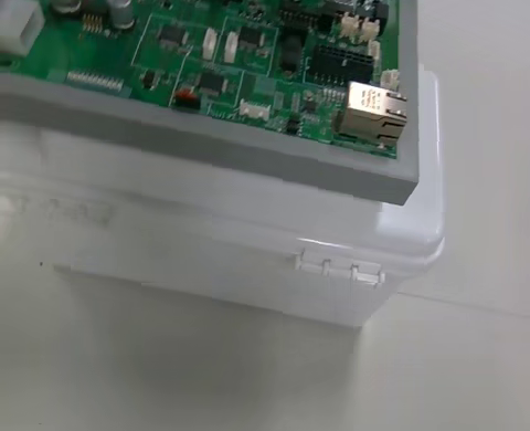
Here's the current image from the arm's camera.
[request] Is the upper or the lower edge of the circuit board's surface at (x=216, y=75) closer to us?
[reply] lower
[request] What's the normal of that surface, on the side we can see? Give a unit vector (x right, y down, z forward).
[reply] (0.15, -0.62, -0.77)
